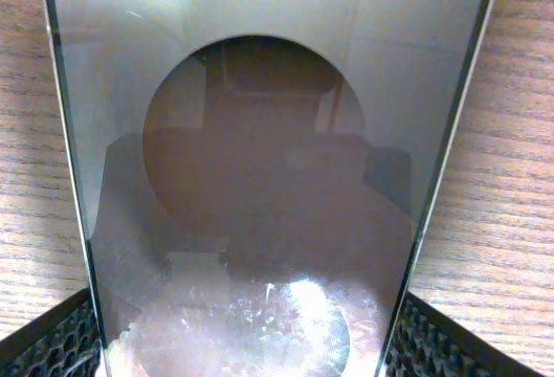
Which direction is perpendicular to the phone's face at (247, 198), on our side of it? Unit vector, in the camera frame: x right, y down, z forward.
(0.08, 0.37, -0.92)
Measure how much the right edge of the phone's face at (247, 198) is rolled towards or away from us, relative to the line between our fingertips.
0 degrees
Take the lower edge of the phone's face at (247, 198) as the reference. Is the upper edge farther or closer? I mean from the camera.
Closer
